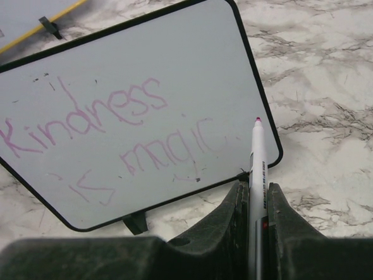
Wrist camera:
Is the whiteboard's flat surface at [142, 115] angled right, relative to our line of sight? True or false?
false
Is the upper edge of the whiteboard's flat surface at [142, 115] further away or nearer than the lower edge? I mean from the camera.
nearer
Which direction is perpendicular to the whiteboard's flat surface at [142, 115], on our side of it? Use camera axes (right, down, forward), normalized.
x=-0.09, y=0.47, z=-0.88
